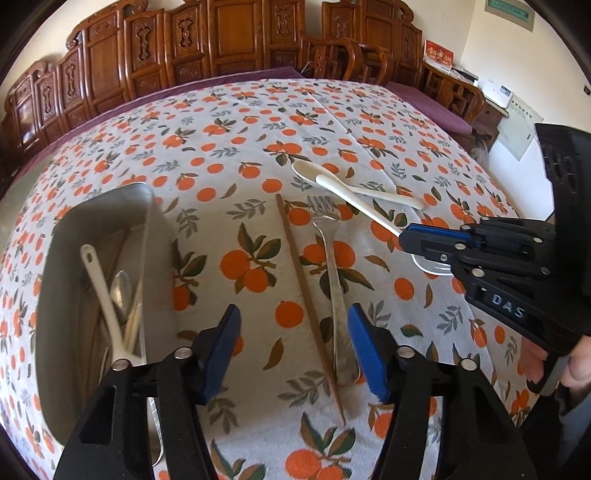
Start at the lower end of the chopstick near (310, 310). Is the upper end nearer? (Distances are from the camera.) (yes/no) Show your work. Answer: Ends: upper (277, 194); lower (344, 425)
Axis, lower to upper (right, down, forward): [-0.24, -0.81, 0.54]
Result: no
